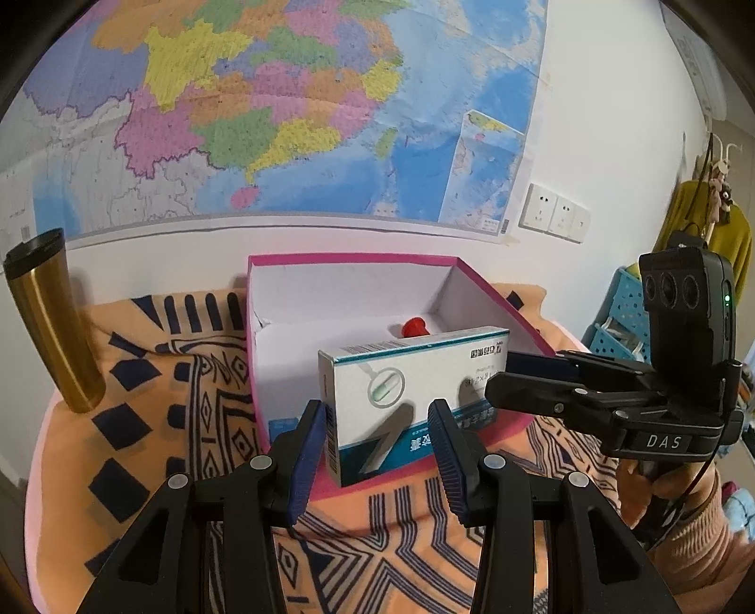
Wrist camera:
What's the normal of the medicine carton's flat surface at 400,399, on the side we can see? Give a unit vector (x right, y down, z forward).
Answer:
(0.50, 0.03, -0.86)
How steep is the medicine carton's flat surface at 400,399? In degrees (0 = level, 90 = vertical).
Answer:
60°
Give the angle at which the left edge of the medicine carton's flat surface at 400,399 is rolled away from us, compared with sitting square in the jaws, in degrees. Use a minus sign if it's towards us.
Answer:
-30
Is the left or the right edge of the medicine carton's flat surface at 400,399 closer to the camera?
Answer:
the left edge
